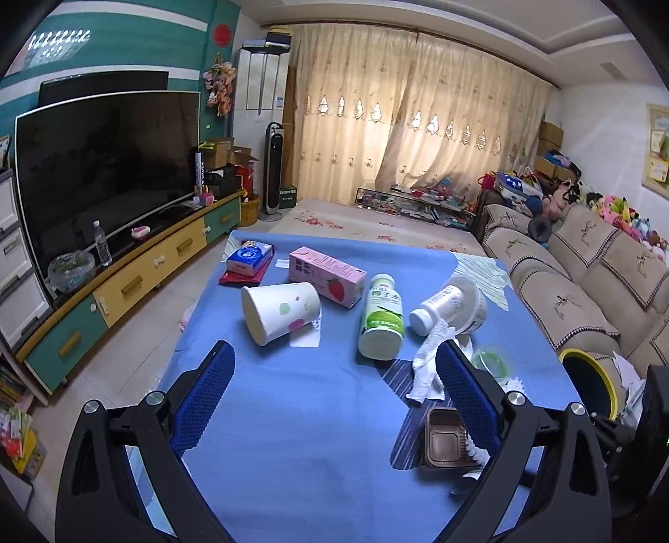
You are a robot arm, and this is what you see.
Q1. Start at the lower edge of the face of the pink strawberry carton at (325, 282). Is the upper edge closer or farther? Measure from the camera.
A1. Closer

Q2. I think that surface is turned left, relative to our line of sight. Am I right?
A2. Yep

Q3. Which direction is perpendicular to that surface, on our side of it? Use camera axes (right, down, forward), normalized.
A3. (-0.53, 0.37, -0.76)

